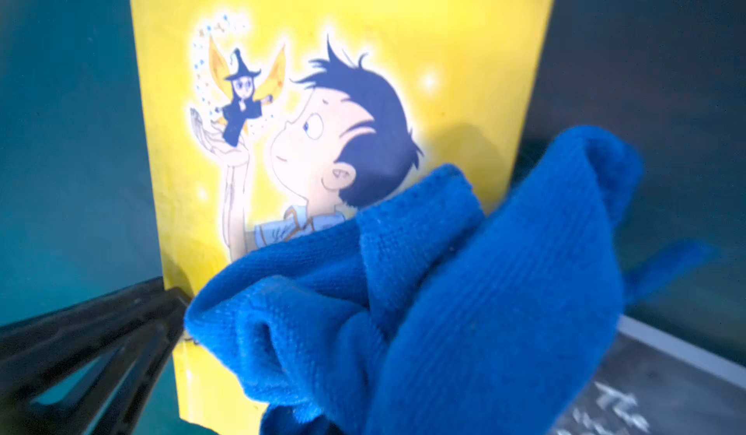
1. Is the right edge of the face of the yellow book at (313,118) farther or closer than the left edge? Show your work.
Normal (right, down, forward): [-0.28, 0.20, -0.94]
Result: Closer
